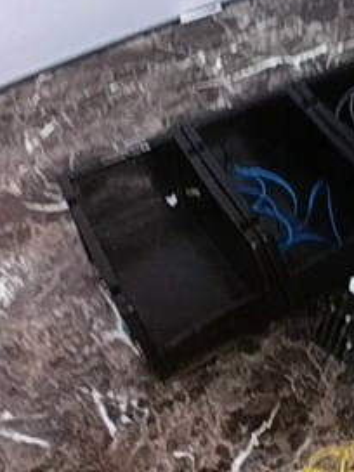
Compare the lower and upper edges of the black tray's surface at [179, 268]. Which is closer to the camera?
The lower edge.
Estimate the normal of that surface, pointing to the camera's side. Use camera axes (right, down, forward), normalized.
(-0.10, -0.57, -0.82)
